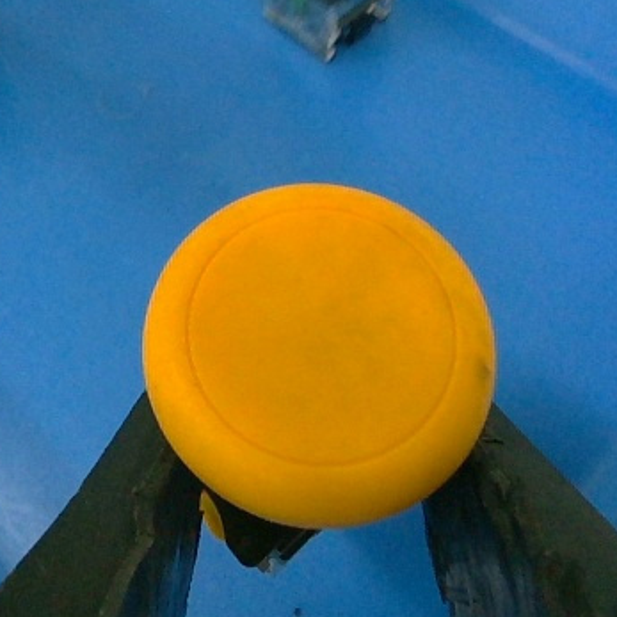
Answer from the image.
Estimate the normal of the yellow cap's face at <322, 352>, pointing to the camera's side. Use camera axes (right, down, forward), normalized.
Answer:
(0.08, -0.39, -0.92)
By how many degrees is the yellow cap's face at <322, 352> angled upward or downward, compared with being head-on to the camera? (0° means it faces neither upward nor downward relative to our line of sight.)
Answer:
up by 20 deg
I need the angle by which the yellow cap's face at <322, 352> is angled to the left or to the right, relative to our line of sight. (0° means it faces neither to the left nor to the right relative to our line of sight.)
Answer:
right by 6 deg
